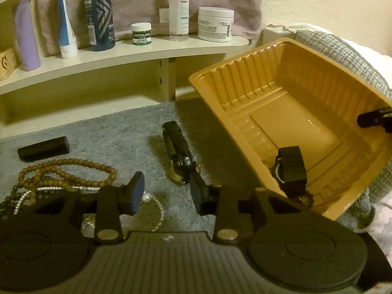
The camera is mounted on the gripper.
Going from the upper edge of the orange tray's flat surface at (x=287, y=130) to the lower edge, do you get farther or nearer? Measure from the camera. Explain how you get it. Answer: Normal (right, down, forward): [-0.18, -0.65, -0.74]
Result: nearer
